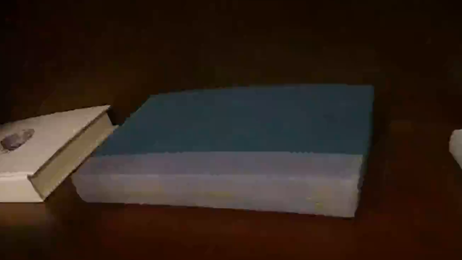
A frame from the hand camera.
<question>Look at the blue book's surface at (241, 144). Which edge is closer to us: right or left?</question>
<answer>the right edge</answer>
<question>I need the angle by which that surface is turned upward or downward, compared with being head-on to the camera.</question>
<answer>upward by 62 degrees</answer>
